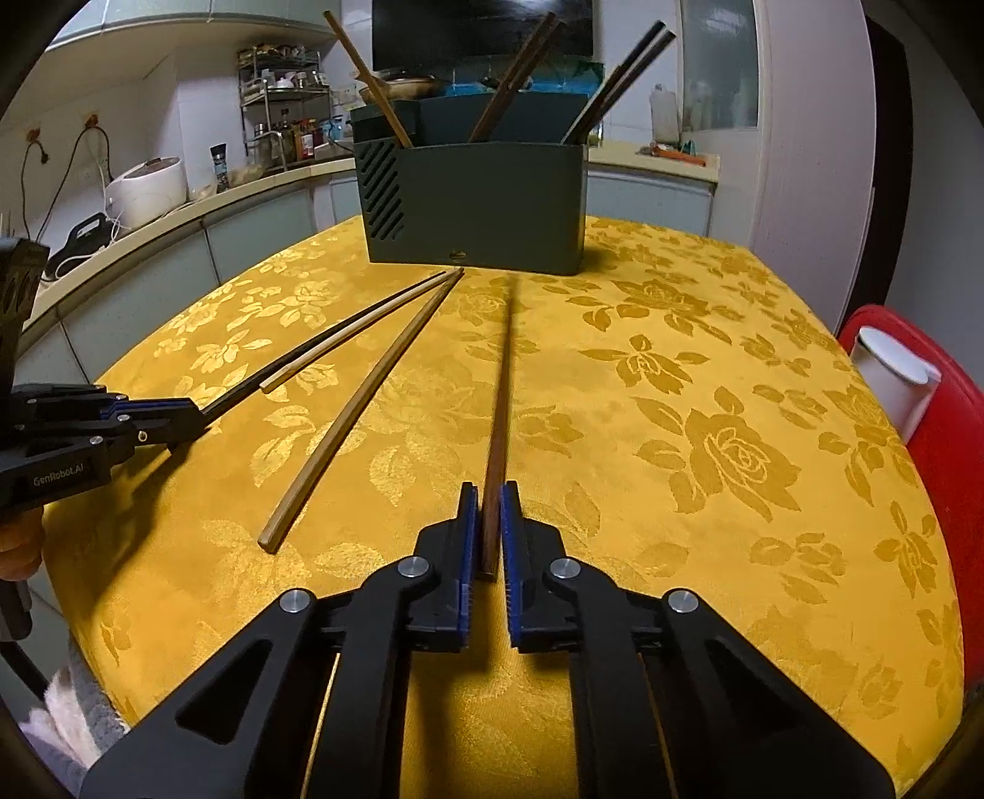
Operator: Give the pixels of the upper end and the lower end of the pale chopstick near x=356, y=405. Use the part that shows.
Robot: x=462, y=268 and x=264, y=550
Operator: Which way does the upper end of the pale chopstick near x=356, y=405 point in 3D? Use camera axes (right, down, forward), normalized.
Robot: x=0.21, y=-0.62, z=0.76
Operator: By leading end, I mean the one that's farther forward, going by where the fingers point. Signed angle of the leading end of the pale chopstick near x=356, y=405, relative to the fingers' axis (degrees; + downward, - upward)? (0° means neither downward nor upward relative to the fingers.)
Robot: -25
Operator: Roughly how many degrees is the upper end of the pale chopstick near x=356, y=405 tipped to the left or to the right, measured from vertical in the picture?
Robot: 35° right
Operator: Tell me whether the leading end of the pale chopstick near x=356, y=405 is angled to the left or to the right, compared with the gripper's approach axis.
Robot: Right
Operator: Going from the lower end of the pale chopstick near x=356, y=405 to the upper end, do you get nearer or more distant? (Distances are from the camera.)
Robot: More distant
